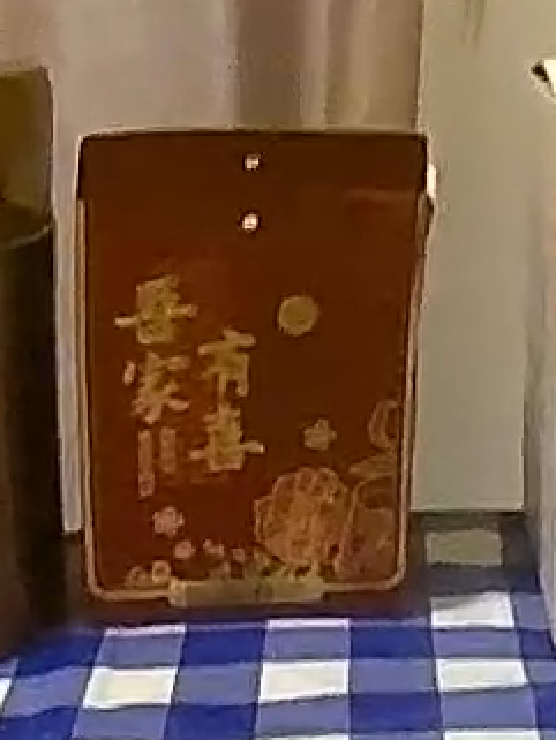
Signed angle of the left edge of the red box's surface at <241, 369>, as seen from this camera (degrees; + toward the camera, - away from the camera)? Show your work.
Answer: Normal (right, down, forward): [-0.04, 0.25, -0.97]
Result: -3
